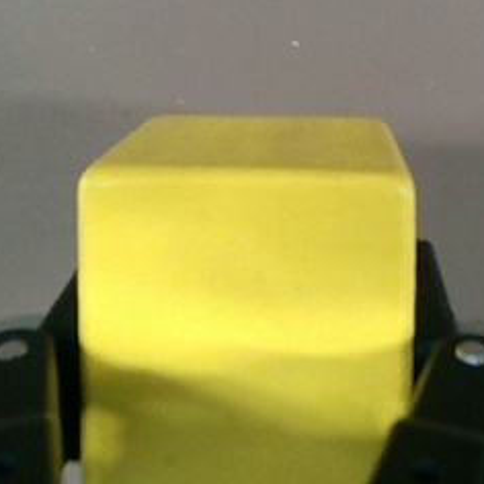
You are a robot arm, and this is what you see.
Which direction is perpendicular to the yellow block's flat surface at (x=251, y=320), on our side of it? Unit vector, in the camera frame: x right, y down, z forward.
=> (-0.08, 0.32, -0.94)
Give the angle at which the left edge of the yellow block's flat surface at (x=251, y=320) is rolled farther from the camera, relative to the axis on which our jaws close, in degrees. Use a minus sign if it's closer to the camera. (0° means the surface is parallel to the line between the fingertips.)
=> 0
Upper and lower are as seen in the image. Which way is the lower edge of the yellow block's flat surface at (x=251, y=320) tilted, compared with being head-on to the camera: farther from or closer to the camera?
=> Farther.
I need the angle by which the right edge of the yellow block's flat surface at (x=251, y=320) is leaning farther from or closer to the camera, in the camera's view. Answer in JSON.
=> {"direction": "closer", "degrees": 4}
